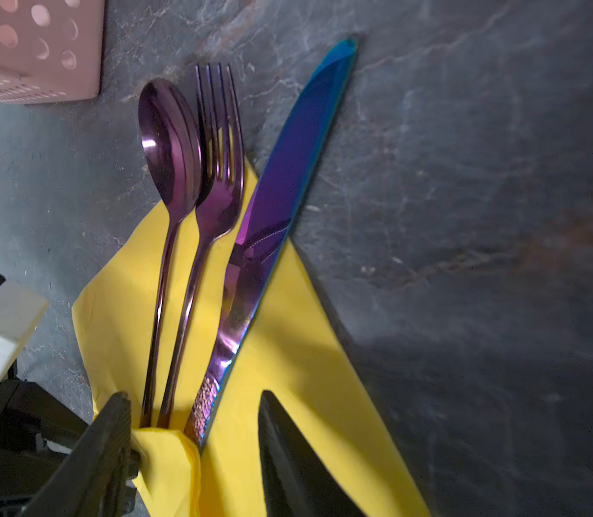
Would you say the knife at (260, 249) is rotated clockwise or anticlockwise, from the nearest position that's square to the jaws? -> clockwise
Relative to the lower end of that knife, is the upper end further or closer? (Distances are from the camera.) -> closer
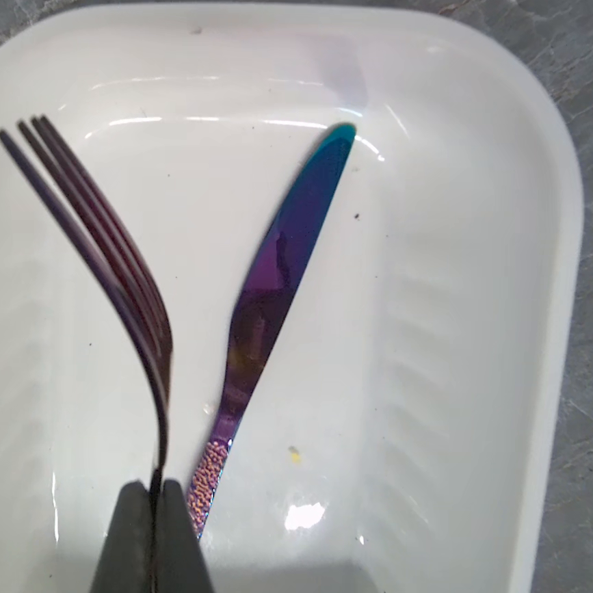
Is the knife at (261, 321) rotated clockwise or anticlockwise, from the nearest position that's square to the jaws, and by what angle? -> clockwise by 19 deg
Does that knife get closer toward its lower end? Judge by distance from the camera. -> no
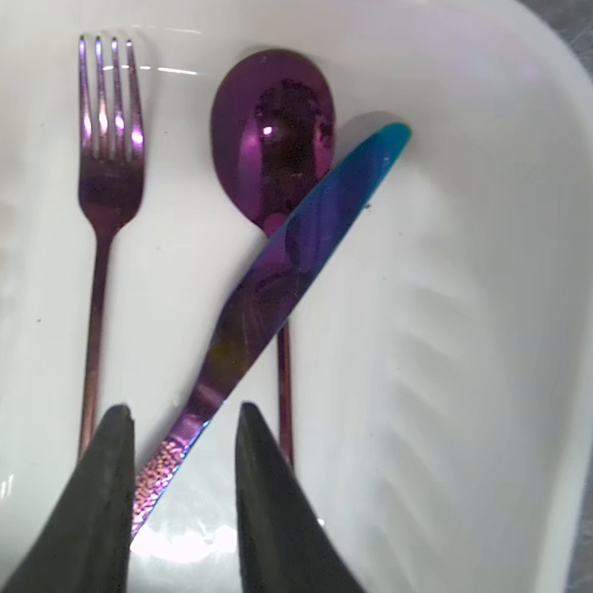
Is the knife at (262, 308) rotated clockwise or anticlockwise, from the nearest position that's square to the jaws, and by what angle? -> clockwise by 34 deg
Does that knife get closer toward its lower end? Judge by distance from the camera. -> no
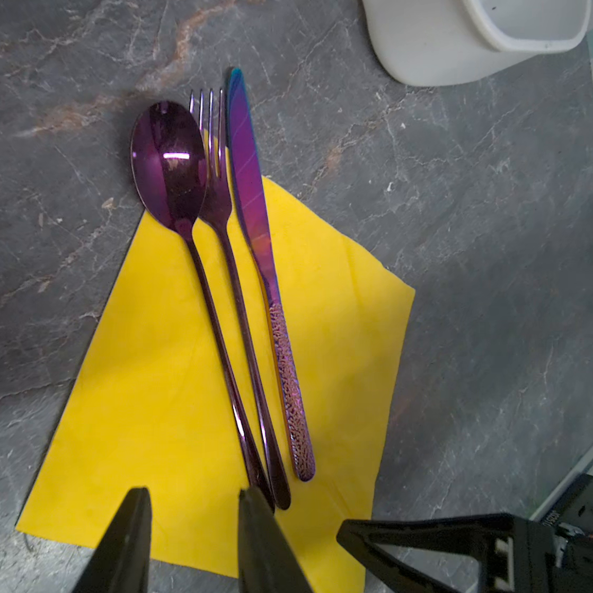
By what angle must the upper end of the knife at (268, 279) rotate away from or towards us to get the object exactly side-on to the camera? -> turn it away from us by 4 deg
